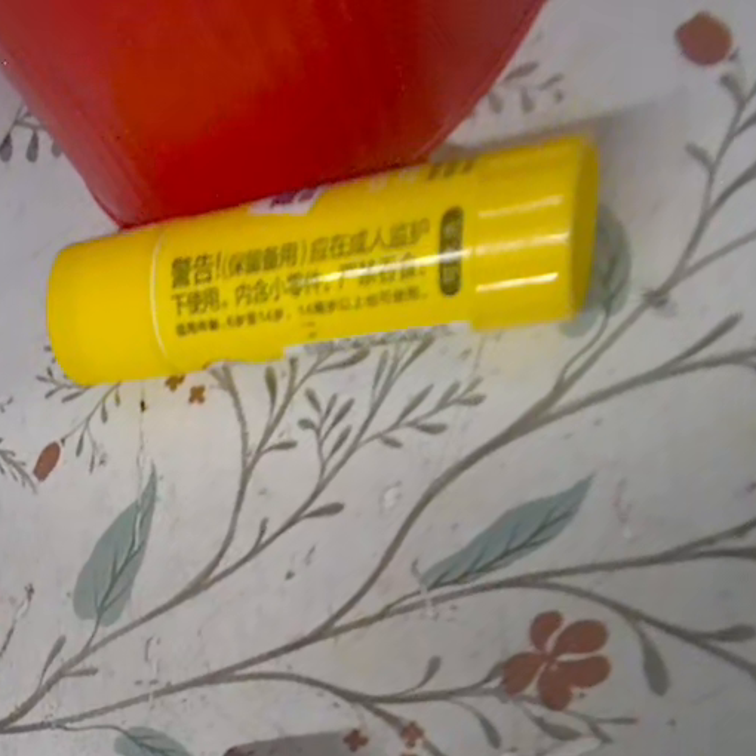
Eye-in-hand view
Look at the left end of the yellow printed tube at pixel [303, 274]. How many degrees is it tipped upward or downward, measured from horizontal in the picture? downward by 11°
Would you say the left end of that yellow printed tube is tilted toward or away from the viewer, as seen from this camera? away from the viewer
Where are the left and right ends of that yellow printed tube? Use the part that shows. [48, 323] and [596, 217]
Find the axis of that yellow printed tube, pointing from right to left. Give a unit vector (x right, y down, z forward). x=-0.96, y=0.05, z=0.28
